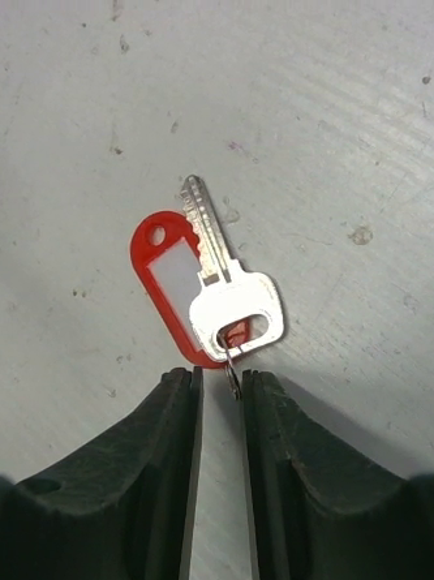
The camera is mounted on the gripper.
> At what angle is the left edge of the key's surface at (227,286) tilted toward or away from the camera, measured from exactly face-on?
Away by 22 degrees.
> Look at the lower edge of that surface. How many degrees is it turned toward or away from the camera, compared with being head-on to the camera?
Toward by 6 degrees.
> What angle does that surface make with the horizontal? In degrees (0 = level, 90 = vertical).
6 degrees.
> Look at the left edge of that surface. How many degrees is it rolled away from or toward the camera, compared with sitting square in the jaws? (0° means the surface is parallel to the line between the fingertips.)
Away by 22 degrees.
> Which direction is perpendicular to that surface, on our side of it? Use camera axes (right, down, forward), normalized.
x=-0.39, y=-0.09, z=-0.92
